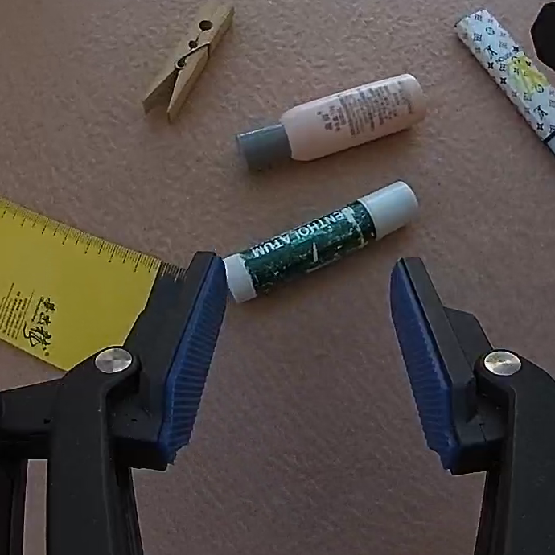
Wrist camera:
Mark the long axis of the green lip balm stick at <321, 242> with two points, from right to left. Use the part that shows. <415, 194> and <226, 286>
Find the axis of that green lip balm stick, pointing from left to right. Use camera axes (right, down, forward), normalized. [0.89, -0.43, 0.12]
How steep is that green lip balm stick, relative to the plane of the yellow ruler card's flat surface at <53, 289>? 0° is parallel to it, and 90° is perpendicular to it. 0°
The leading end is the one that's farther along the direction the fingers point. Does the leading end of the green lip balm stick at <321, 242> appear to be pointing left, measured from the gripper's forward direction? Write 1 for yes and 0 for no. 0
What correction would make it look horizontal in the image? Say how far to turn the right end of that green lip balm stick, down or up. turn it down by 26°
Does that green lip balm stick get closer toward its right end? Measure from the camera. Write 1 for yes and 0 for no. 0
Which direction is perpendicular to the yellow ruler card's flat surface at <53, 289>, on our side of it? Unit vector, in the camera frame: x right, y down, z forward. [0.03, -0.20, -0.98]
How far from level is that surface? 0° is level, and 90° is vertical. 0°
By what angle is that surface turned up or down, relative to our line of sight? up by 11°
